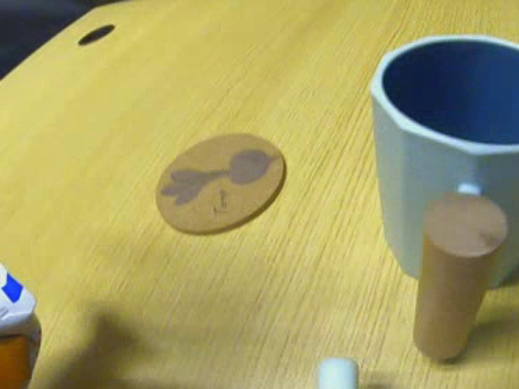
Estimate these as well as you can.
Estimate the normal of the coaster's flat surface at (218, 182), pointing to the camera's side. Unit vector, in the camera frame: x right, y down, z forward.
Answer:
[-0.28, -0.63, -0.72]
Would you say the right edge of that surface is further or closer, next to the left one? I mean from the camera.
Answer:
closer
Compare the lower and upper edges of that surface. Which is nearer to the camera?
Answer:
the lower edge
